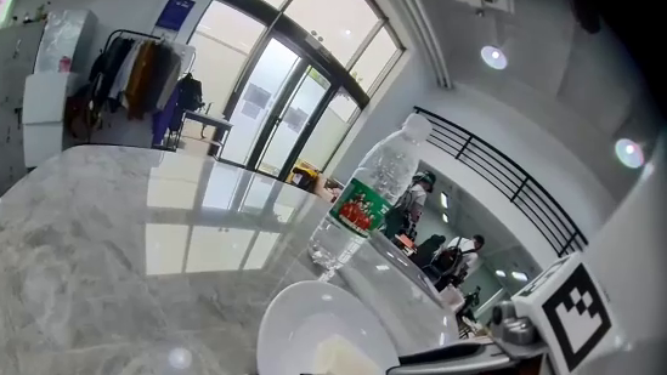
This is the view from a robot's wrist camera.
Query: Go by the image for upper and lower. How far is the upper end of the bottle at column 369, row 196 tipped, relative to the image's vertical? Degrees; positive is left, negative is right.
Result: -34
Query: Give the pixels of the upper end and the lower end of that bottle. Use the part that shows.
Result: column 421, row 115 and column 320, row 265
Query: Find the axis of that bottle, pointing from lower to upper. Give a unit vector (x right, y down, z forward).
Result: (0.53, -0.85, 0.02)
